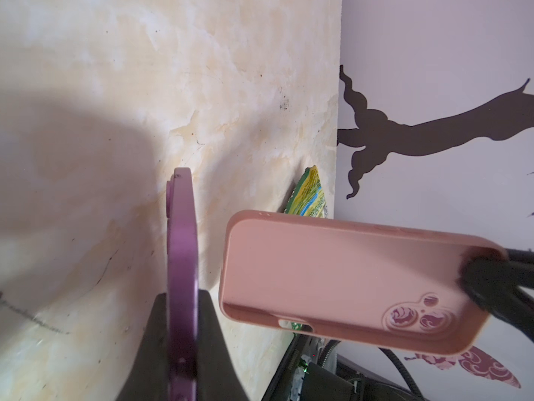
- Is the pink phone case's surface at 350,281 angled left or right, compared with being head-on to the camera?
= right
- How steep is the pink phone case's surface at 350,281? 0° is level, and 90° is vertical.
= 57°
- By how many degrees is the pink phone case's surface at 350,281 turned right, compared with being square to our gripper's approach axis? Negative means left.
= -9
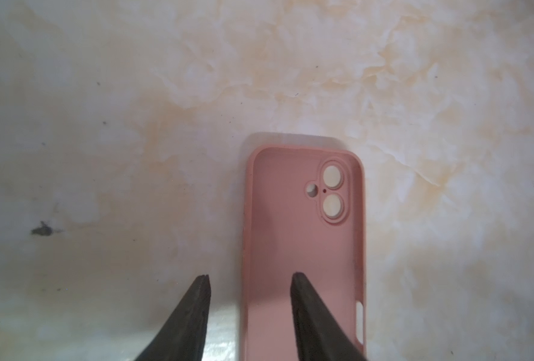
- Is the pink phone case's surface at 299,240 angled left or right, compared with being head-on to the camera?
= right
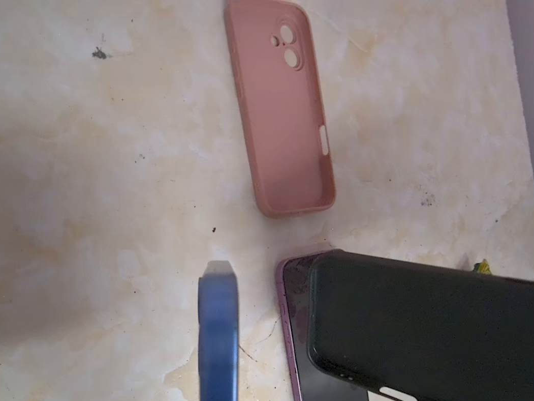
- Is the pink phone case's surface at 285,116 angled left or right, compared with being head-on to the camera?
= right
